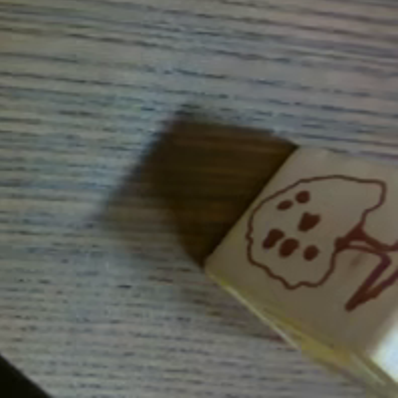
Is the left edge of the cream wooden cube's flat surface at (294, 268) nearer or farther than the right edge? farther
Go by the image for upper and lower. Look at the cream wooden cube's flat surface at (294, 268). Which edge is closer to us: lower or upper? lower
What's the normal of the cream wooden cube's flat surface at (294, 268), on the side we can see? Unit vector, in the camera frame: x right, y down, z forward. x=-0.54, y=-0.50, z=-0.67
